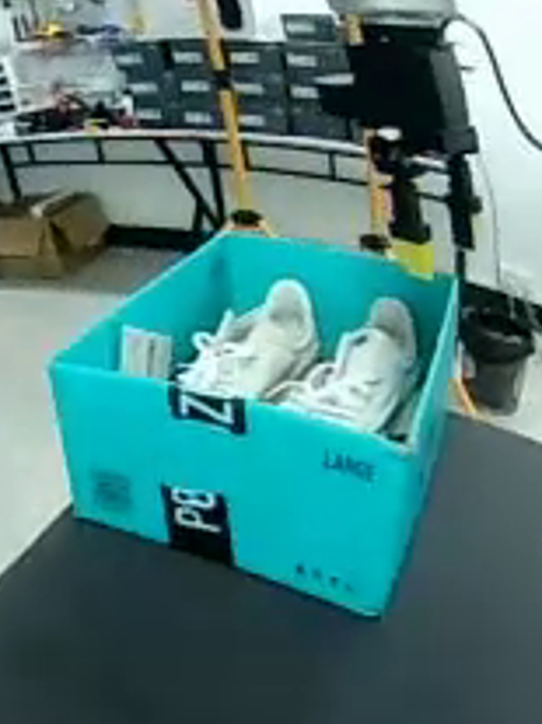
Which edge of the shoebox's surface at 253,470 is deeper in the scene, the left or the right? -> Left
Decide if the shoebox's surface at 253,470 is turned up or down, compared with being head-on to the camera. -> Down
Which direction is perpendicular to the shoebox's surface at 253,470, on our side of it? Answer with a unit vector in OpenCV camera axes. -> x=-0.31, y=0.41, z=-0.85
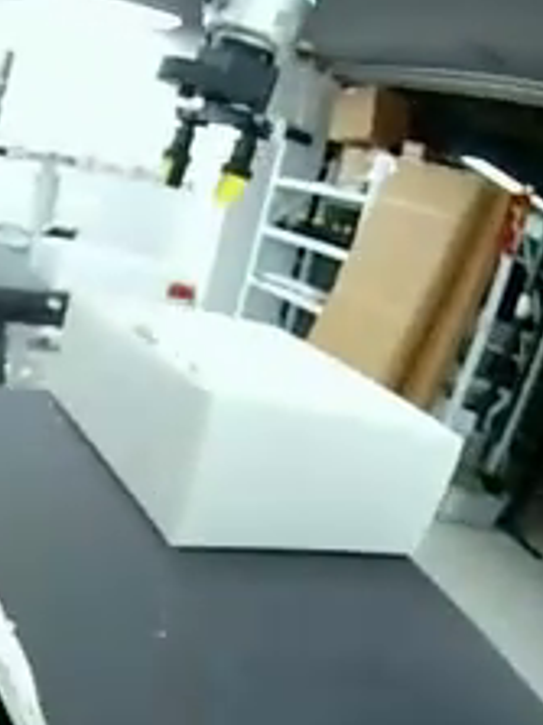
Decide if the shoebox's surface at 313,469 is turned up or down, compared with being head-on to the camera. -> Down
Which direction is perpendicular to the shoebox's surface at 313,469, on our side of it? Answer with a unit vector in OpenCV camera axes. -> x=0.50, y=0.34, z=-0.79
